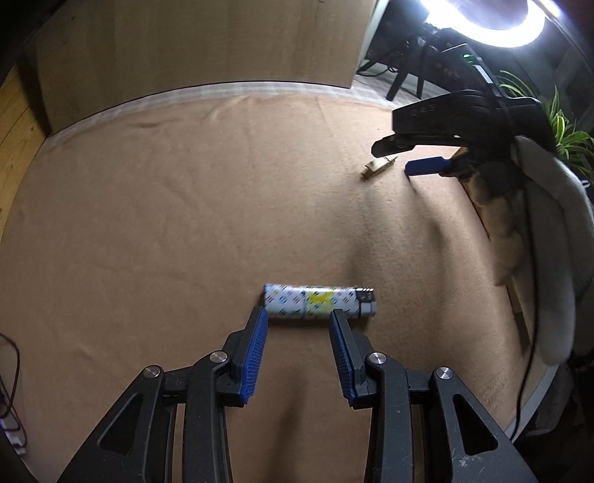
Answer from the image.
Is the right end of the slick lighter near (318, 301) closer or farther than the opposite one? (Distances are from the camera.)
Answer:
farther
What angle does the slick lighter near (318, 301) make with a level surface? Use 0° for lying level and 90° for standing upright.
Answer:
1°
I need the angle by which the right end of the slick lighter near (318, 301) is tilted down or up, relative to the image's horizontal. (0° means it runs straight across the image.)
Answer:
1° up
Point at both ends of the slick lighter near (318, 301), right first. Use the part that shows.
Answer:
(375, 299) and (260, 301)
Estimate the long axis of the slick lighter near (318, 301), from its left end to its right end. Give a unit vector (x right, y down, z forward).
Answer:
x=0.99, y=0.04, z=0.16
